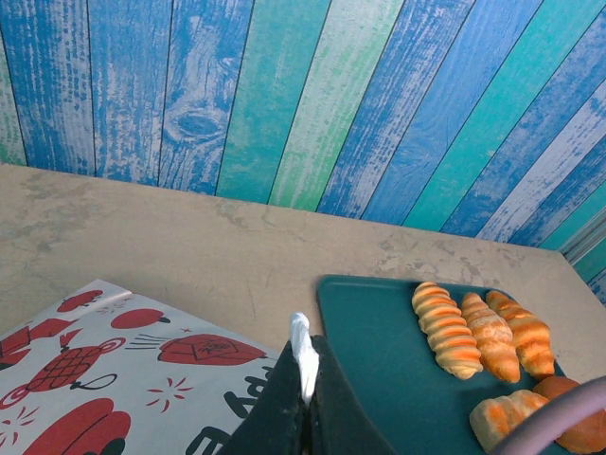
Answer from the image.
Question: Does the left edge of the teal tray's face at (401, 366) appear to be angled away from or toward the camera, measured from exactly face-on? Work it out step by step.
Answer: Normal (right, down, forward): (0.30, -0.71, -0.64)
Result: toward the camera

